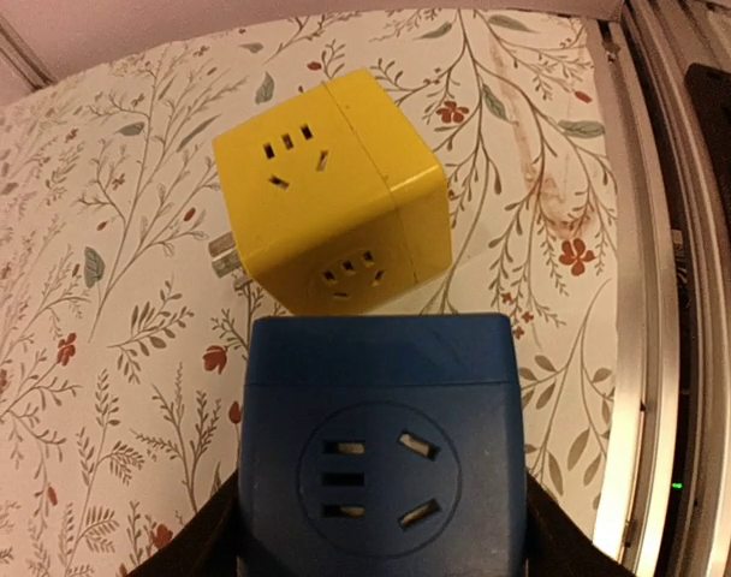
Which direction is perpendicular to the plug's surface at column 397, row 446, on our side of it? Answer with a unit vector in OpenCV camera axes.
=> (-0.08, -0.42, -0.90)
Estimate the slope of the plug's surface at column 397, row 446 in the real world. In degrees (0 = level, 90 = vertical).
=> 8 deg
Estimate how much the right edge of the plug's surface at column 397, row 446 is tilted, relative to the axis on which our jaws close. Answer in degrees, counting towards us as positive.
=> 3
